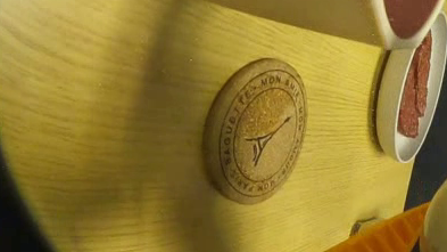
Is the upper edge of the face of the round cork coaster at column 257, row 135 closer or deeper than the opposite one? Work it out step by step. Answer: Normal (right, down, forward): (0.70, 0.25, -0.66)
Result: Closer
